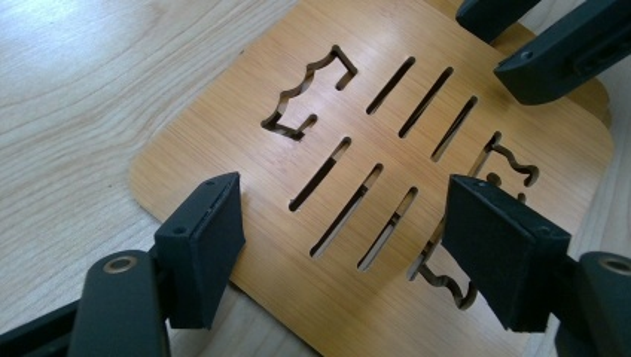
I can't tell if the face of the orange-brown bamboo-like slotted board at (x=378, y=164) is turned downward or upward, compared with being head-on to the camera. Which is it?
upward
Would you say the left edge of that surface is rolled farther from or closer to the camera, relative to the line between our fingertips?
closer to the camera
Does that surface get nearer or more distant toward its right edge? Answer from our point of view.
more distant
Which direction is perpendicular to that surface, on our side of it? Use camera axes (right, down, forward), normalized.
x=0.15, y=-0.33, z=-0.93
